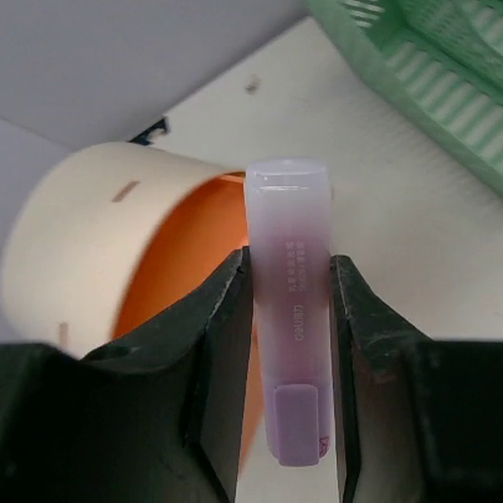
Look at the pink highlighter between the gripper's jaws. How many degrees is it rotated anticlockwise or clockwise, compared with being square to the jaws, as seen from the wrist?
Anticlockwise by 2 degrees
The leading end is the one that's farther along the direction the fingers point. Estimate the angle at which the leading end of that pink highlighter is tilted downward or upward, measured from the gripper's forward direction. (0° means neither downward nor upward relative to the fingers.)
Up by 60 degrees
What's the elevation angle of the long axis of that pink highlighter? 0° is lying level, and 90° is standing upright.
35 degrees
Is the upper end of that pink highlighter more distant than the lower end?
No
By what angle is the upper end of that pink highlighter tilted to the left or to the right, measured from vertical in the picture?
Left by 3 degrees
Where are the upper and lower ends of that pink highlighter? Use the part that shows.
column 285, row 160 and column 300, row 466
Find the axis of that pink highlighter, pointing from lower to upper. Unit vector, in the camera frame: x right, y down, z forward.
(-0.08, -0.90, -0.43)
